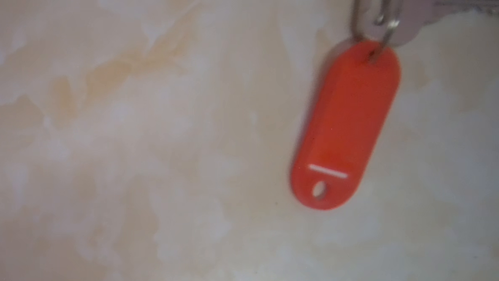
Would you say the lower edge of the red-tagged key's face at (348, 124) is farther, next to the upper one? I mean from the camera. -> no
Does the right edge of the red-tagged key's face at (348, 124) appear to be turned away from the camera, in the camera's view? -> yes
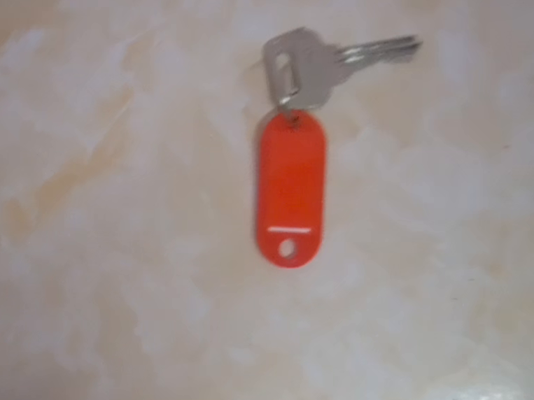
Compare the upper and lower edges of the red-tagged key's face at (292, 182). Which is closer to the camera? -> lower
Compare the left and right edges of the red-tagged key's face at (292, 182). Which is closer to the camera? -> left
